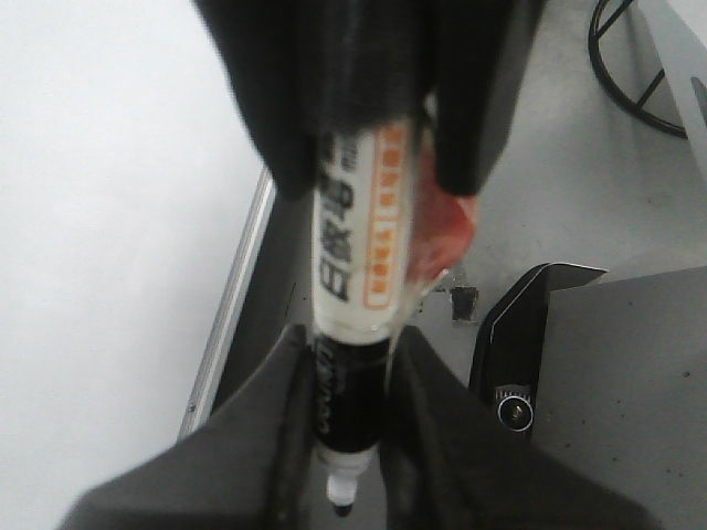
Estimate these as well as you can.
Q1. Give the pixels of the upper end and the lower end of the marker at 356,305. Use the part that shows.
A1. 372,116 and 339,515

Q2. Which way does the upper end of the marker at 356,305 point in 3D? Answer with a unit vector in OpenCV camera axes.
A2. [0.06, -0.80, -0.60]

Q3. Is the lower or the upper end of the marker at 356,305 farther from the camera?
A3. The lower end

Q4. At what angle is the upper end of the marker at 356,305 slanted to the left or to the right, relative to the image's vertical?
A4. To the right by 5 degrees

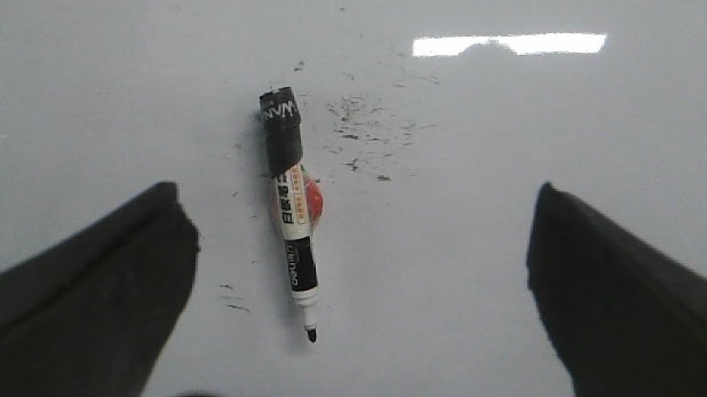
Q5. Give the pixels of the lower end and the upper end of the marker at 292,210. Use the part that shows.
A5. 312,341 and 274,89

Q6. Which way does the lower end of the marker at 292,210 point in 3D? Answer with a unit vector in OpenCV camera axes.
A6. [0.14, 0.96, 0.23]

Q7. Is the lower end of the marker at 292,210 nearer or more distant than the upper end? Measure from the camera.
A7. More distant

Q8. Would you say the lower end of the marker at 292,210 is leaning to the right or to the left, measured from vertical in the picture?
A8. To the right

